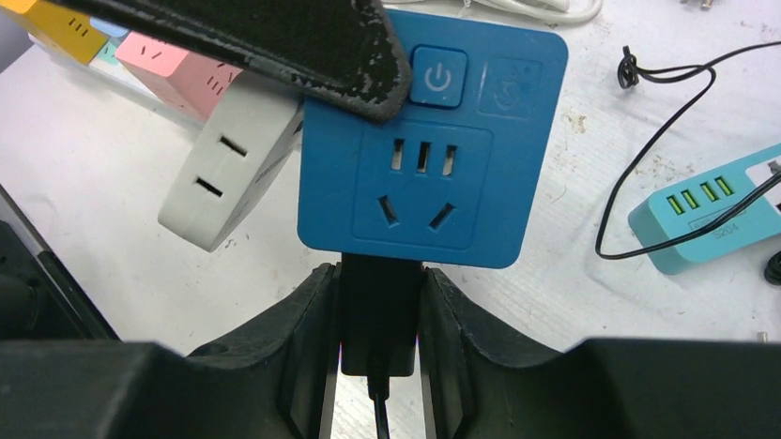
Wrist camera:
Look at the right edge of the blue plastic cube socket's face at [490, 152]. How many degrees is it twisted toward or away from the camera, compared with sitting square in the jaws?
0°.
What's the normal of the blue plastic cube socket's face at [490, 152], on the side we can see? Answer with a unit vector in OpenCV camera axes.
(0.00, 0.27, -0.96)
